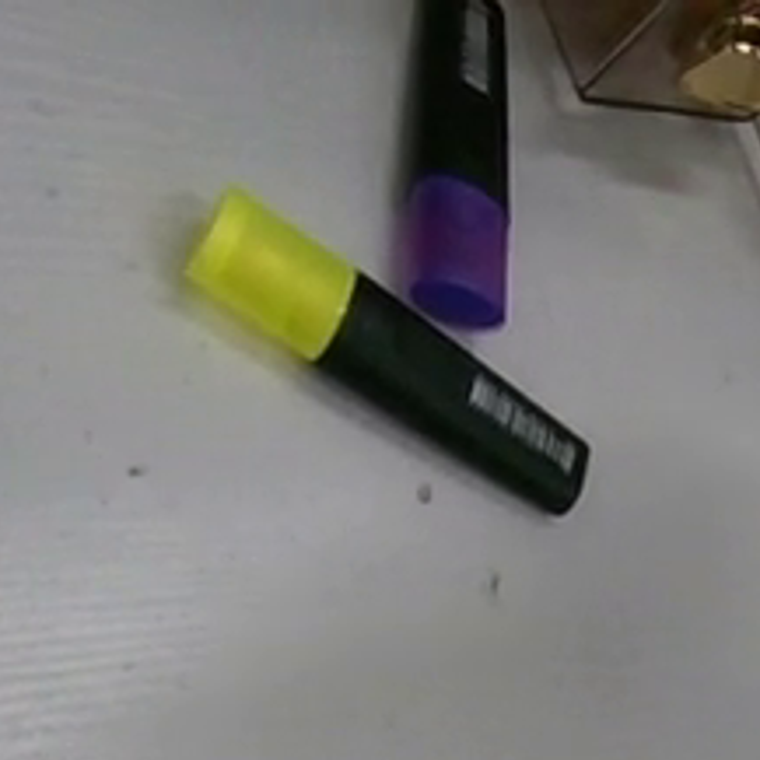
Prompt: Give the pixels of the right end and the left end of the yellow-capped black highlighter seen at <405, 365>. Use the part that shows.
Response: <587, 485> and <204, 232>

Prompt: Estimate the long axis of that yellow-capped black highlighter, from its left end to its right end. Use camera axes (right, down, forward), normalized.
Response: (0.82, 0.50, 0.29)

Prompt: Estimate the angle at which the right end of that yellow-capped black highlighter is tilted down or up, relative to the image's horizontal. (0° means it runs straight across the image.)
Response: 33° down

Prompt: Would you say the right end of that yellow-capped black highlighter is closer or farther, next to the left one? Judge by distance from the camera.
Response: Farther

